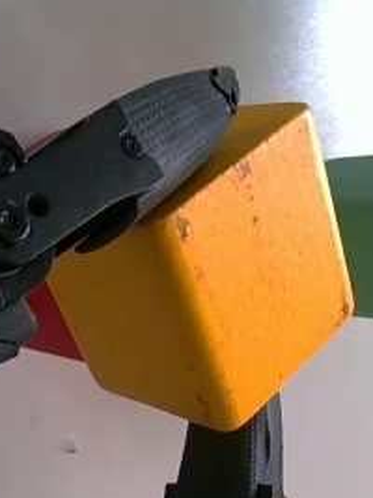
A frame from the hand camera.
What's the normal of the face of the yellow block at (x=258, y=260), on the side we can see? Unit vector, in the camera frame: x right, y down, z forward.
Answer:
x=0.65, y=0.01, z=-0.76
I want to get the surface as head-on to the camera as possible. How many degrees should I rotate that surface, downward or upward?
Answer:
turn it upward by 3°
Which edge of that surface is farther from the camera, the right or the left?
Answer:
the right edge
